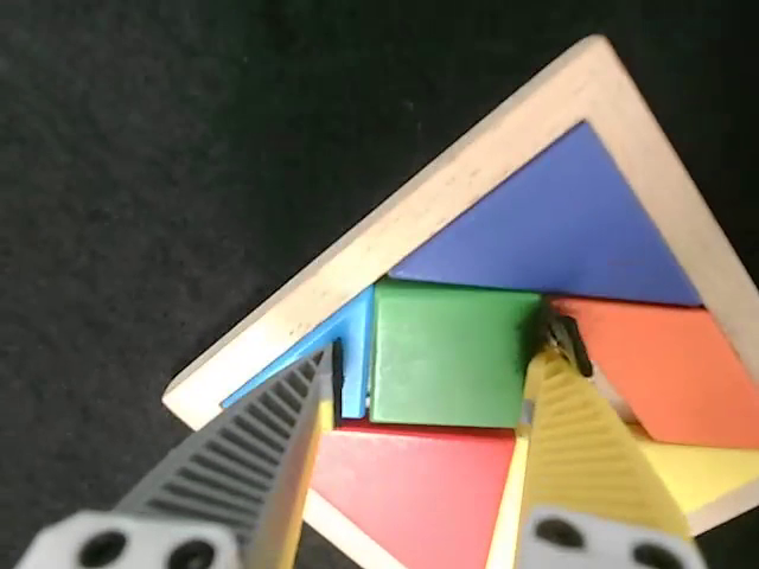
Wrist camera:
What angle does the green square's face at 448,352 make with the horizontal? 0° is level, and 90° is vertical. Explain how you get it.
Normal (right, down, forward): x=0.02, y=0.44, z=-0.90
Up: x=-0.01, y=0.46, z=-0.89
Result: 2°
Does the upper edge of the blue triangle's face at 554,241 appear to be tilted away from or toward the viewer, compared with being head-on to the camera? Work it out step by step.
Normal (right, down, forward): x=-0.01, y=0.48, z=-0.87
Result: toward
